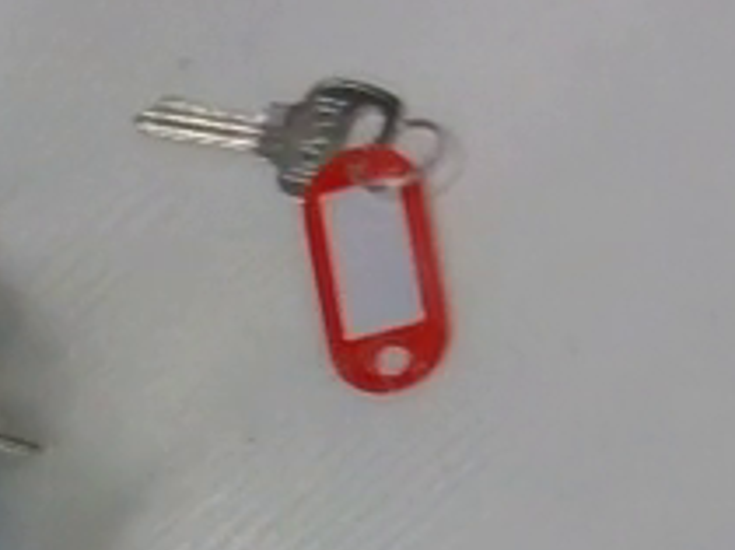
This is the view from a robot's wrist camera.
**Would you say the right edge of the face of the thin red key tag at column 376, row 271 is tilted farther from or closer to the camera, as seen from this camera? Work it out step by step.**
Normal (right, down, forward): [-0.15, -0.30, -0.94]
Result: closer to the camera

